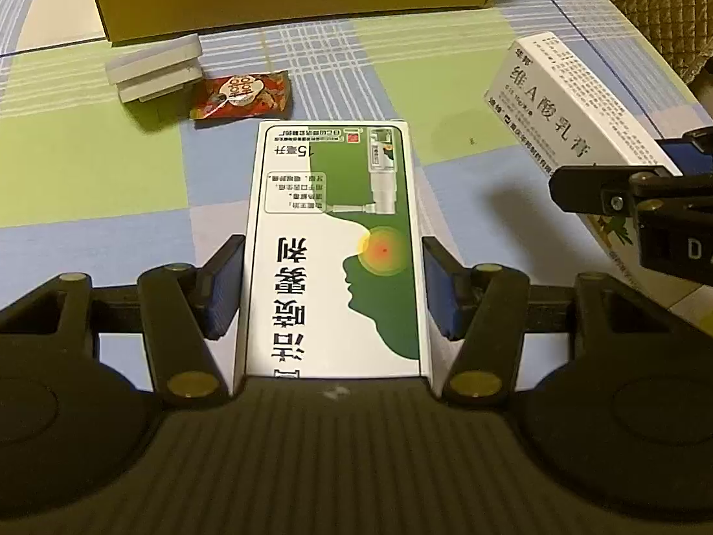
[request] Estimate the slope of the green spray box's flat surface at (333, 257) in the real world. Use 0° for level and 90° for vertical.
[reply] 5 deg
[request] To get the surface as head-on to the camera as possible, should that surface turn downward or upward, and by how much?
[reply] turn it down by 24 deg
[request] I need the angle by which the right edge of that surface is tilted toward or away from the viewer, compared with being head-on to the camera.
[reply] 0 deg
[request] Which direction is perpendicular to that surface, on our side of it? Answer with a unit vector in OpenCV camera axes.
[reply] [0.03, -0.39, -0.92]
